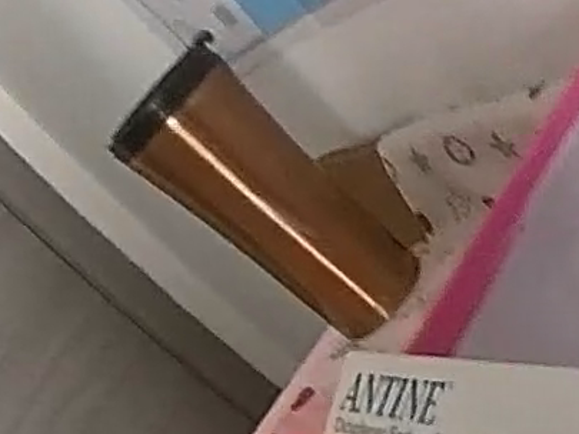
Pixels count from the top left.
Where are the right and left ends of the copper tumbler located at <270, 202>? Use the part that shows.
<391, 315> and <153, 87>
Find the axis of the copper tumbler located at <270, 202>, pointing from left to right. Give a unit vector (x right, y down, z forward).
[0.70, 0.65, 0.31]
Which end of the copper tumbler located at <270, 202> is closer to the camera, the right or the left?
The left end.
